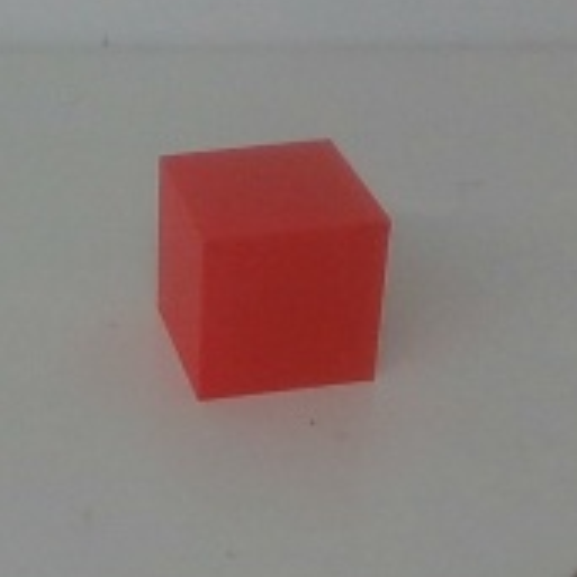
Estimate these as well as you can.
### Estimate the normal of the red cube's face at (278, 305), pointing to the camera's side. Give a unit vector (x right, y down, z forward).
x=0.26, y=0.53, z=-0.81

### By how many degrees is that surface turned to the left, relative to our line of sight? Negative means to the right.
-18

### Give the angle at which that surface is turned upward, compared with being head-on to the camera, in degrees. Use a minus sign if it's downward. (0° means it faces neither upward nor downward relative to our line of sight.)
-34

